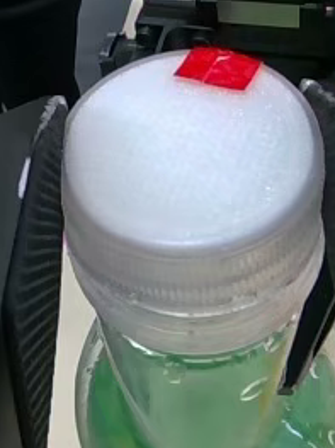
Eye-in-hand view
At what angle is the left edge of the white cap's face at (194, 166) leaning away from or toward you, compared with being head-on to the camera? 4° away.
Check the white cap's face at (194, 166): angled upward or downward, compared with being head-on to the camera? Up.
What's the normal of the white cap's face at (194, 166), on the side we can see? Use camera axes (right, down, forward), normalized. [-0.08, -0.58, -0.81]
